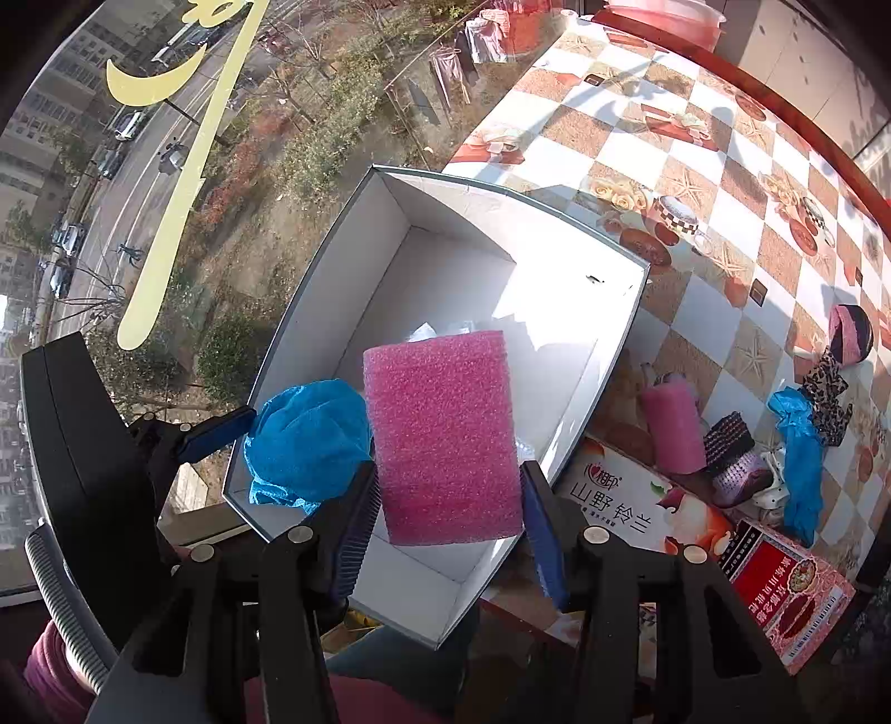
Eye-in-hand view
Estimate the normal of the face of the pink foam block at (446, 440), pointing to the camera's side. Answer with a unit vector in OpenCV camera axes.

[-0.05, -0.04, -1.00]

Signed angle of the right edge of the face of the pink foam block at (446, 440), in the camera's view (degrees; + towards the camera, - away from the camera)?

3

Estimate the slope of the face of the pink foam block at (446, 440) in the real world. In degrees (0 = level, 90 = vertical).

11°.

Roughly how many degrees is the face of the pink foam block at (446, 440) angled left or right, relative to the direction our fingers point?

Left by 2°.

